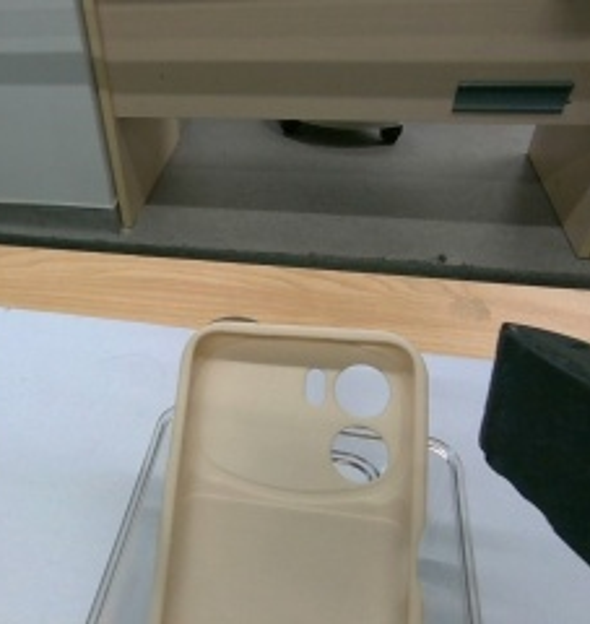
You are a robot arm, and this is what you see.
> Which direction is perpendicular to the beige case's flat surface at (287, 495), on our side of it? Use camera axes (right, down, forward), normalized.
x=0.05, y=-0.35, z=-0.93
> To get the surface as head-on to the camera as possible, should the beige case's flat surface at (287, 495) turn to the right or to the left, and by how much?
Turn it 2 deg left
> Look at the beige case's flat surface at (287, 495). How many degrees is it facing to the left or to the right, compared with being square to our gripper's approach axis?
10 deg left
